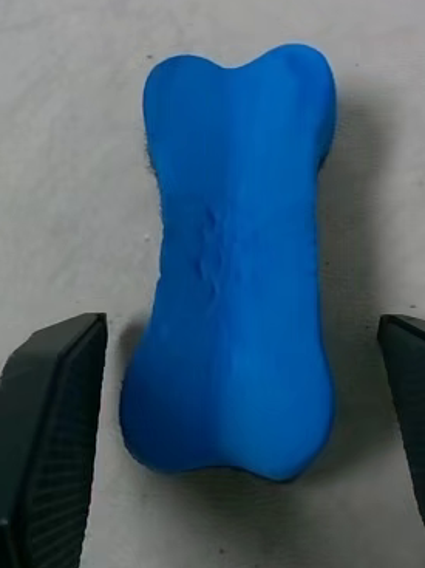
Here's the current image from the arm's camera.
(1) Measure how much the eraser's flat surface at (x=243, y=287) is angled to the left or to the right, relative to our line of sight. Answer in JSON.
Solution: {"direction": "left", "degrees": 7}
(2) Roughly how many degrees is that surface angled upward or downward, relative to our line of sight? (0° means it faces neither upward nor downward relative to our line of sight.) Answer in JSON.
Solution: {"direction": "up", "degrees": 18}
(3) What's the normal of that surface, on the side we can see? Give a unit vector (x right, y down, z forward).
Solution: (-0.17, -0.32, -0.93)
